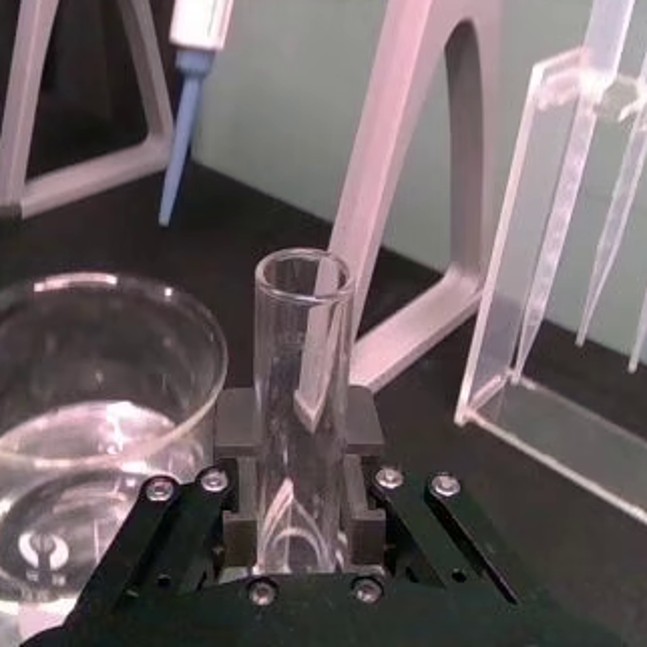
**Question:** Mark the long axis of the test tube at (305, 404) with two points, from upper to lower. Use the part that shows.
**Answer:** (313, 251) and (297, 574)

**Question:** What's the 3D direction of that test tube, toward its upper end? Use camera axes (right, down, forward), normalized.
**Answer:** x=0.06, y=-0.90, z=-0.43

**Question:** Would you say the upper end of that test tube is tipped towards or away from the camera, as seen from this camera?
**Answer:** Towards

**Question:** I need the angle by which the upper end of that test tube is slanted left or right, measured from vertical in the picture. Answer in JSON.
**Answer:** {"direction": "right", "degrees": 3}

